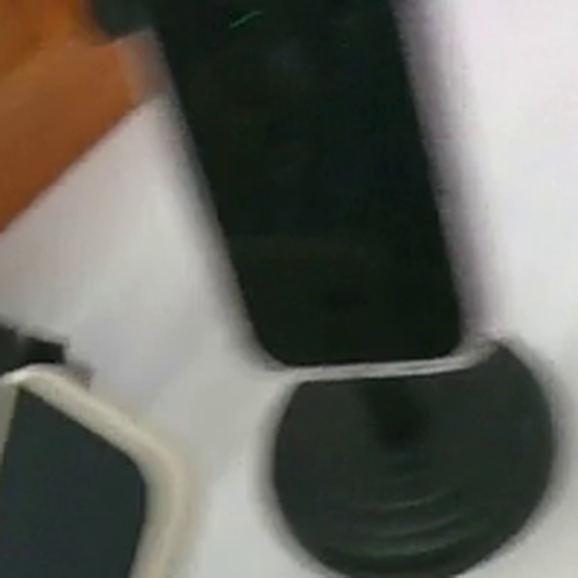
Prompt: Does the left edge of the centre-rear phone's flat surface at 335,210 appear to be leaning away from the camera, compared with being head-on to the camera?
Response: Yes.

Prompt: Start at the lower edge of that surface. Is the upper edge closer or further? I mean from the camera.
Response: Closer.

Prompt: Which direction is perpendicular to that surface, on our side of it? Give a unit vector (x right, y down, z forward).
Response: [-0.42, 0.44, -0.79]

